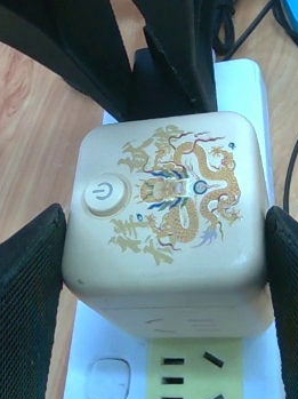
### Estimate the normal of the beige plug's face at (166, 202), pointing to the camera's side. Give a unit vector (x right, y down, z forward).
(-0.25, -0.41, -0.88)

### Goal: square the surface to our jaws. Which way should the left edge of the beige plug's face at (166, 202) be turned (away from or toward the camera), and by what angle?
Turn it 12° toward the camera

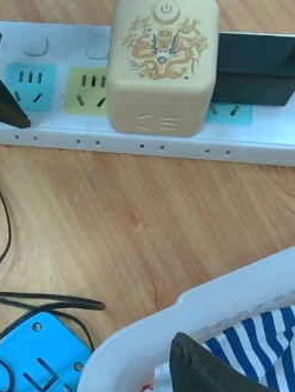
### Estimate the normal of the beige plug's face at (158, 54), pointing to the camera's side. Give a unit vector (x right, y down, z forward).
(0.03, -0.30, -0.95)

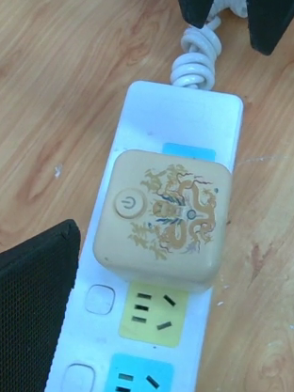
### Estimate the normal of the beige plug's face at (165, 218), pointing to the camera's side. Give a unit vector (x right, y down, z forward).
(-0.12, -0.29, -0.95)

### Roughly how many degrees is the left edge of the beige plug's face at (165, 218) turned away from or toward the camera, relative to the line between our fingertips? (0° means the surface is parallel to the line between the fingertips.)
0°

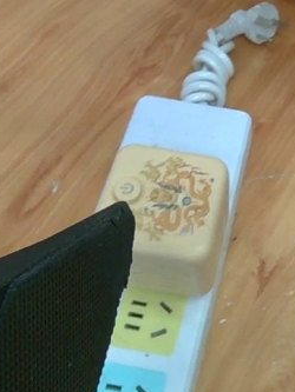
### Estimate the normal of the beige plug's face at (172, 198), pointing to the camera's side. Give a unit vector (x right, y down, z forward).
(-0.13, -0.45, -0.88)

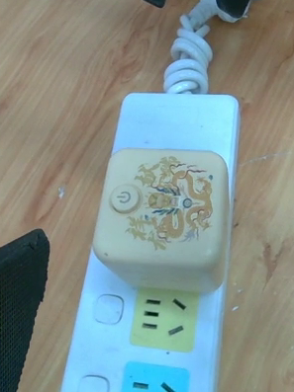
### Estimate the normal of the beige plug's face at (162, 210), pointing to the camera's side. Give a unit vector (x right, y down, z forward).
(-0.18, -0.37, -0.91)

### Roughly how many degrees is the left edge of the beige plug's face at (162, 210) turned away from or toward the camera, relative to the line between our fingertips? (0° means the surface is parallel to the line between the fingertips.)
7° away

